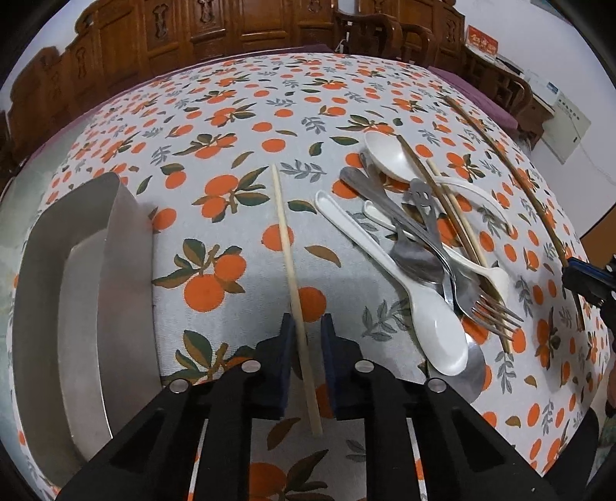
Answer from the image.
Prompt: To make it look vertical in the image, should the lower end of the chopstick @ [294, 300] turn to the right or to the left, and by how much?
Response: Turn it to the left by 9°.

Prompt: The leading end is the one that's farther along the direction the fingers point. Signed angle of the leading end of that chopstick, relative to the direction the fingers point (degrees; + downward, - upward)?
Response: -49

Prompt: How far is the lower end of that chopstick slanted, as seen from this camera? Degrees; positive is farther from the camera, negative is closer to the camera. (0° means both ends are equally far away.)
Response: -24

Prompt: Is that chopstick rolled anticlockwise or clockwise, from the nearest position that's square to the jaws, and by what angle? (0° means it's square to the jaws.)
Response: Anticlockwise by 13°.

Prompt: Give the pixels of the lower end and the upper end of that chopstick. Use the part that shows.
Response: [319, 436] and [274, 163]

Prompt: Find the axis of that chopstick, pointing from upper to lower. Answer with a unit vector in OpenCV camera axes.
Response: (0.17, 0.86, -0.47)

